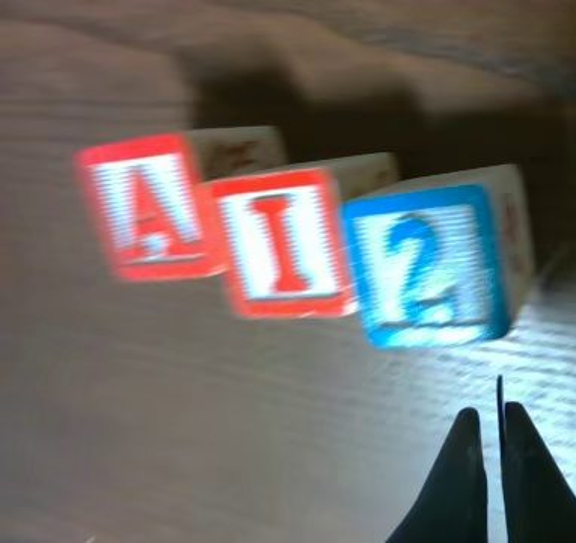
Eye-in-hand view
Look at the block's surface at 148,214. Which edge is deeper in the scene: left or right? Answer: The left edge
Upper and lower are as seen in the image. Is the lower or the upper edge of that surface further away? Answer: The lower edge
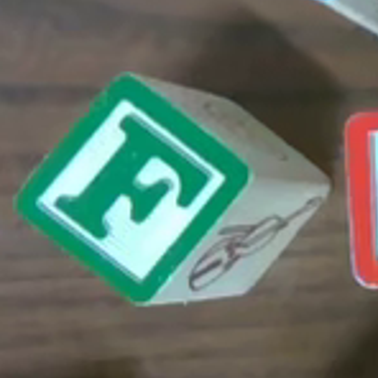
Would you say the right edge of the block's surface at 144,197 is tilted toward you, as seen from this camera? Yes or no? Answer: Yes
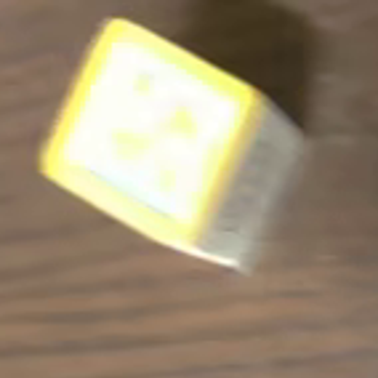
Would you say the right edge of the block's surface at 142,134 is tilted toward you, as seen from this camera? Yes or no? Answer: Yes
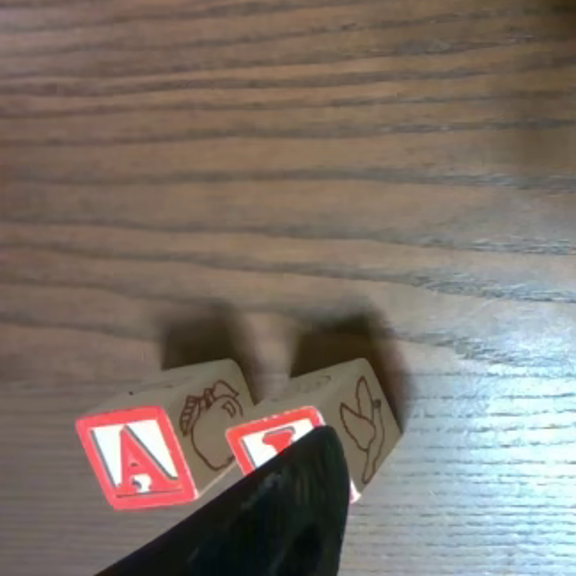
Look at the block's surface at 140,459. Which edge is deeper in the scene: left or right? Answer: The left edge
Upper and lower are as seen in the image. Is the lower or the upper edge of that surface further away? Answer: The lower edge
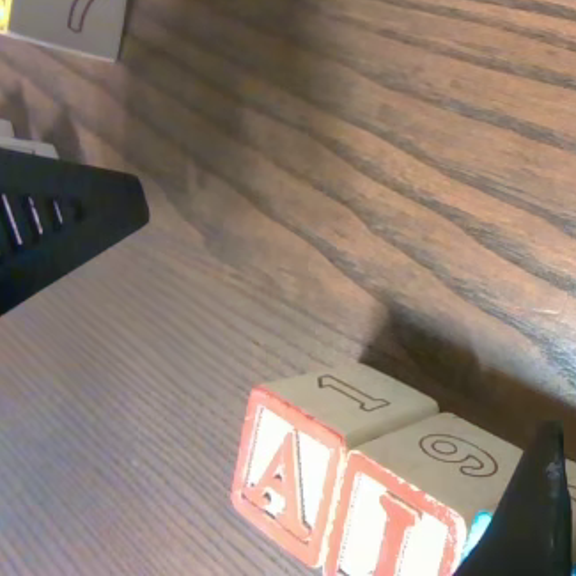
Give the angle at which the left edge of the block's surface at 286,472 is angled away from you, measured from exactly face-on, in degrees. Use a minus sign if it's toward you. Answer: 53
